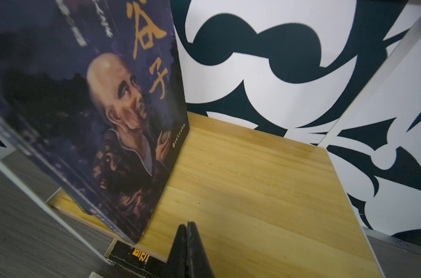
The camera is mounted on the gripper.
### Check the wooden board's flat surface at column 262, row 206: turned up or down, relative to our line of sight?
up

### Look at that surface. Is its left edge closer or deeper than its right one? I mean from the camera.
closer

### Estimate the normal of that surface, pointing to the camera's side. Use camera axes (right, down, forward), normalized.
(0.18, -0.74, -0.65)

